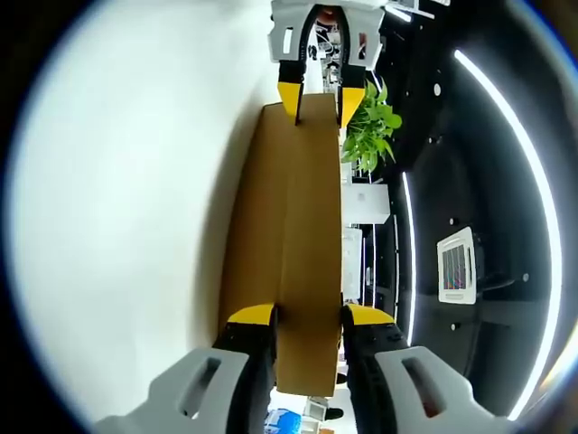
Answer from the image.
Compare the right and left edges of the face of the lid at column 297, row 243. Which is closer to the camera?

Right.

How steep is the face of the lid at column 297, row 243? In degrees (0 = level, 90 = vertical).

87 degrees.

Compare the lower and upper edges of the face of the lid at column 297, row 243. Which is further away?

Upper.

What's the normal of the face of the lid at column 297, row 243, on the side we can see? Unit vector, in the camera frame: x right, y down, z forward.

[-0.29, -0.39, -0.87]

